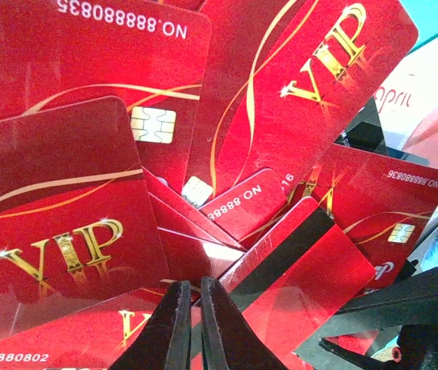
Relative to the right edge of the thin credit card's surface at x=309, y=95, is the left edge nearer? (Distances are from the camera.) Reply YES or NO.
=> YES
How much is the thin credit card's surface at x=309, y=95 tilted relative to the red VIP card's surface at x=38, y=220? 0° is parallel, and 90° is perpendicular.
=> 2 degrees
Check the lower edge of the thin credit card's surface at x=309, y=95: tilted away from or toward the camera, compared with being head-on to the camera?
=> away
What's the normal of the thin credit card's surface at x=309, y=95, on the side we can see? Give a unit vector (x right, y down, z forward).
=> [0.38, 0.37, -0.85]
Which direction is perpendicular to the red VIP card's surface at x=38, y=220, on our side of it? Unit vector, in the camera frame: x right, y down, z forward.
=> [0.40, 0.36, -0.84]
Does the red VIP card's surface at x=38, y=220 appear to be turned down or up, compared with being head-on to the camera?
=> down
